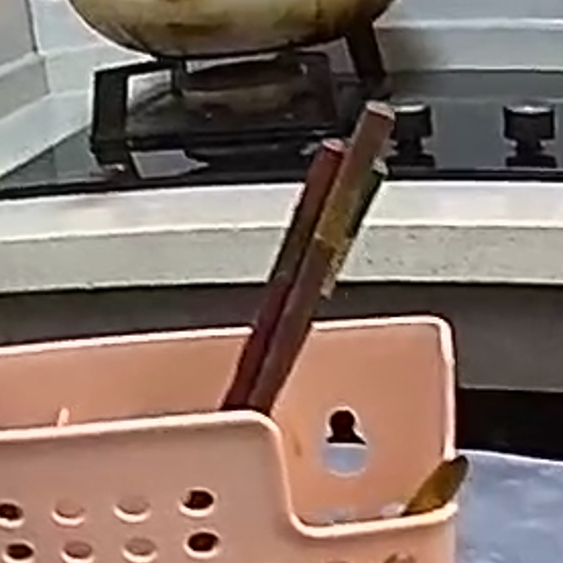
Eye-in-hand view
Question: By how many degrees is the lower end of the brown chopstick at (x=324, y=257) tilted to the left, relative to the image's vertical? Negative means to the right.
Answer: 23

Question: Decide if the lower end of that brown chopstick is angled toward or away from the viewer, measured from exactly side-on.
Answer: Away

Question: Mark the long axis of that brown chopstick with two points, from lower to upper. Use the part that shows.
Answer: (x=259, y=410) and (x=389, y=105)

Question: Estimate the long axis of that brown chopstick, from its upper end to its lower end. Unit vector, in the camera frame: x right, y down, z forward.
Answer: [-0.33, 0.83, 0.45]

